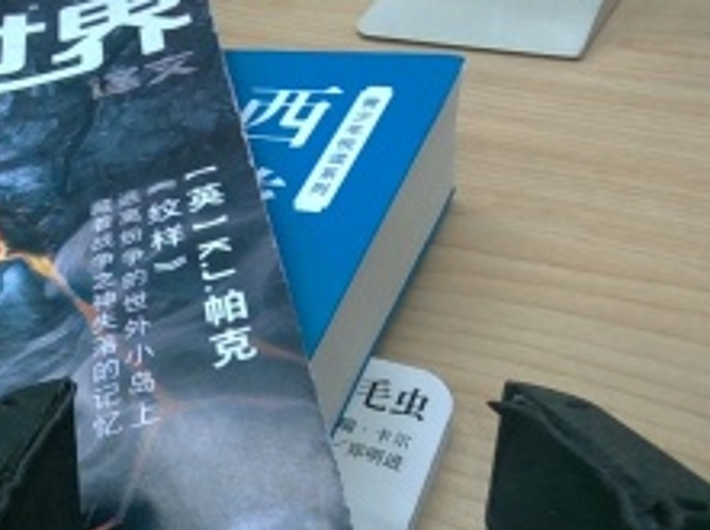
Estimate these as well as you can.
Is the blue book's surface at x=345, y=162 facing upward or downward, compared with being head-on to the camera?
Upward.
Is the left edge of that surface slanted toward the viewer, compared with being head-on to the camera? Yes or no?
No.
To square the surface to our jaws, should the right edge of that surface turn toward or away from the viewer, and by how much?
Turn it away from the viewer by 14°.
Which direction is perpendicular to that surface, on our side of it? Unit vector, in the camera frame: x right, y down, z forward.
x=-0.10, y=-0.70, z=-0.70
